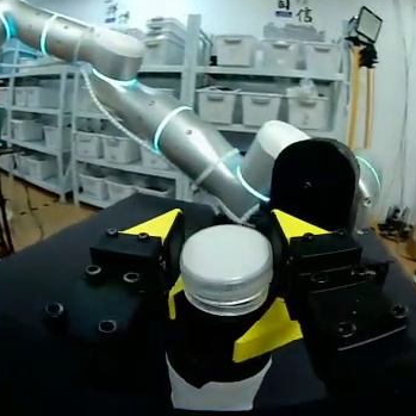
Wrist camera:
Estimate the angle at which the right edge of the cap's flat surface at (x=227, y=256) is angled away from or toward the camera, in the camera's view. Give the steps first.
Normal (right, down, forward): (-0.07, -0.78, -0.63)
Result: Toward by 2 degrees

